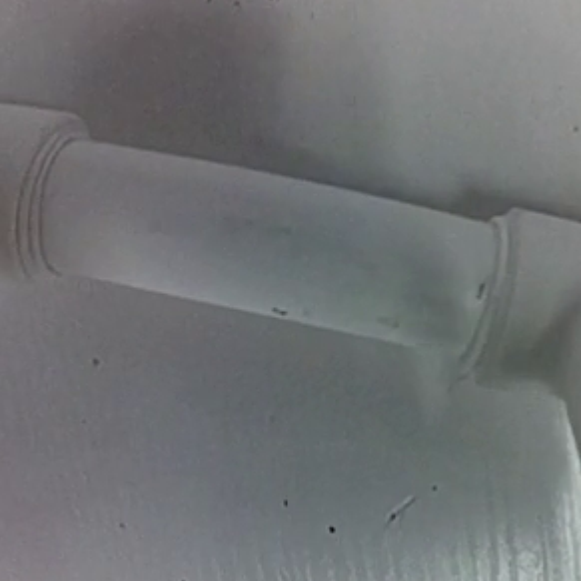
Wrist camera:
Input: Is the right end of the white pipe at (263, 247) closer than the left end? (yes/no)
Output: Yes.
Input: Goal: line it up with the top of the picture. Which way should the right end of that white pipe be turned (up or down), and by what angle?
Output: Turn it up by 13°.
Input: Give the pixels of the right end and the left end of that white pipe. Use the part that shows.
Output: (484, 300) and (41, 199)
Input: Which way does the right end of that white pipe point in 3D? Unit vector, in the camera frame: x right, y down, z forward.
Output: (0.97, 0.23, -0.12)
